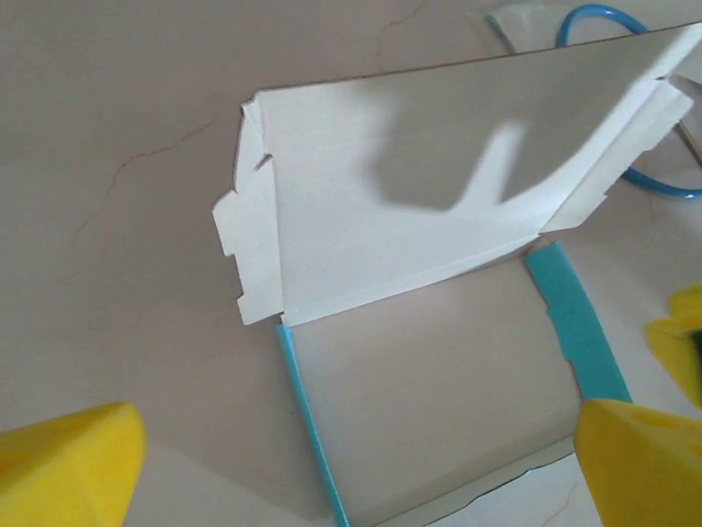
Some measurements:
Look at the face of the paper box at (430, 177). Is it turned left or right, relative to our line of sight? Right
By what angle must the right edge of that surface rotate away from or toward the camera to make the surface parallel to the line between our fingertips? Turn it toward the camera by 20°
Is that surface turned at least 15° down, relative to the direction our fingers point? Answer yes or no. Yes
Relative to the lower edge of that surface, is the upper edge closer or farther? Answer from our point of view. Closer
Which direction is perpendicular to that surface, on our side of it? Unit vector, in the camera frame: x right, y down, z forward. x=0.35, y=0.82, z=-0.45
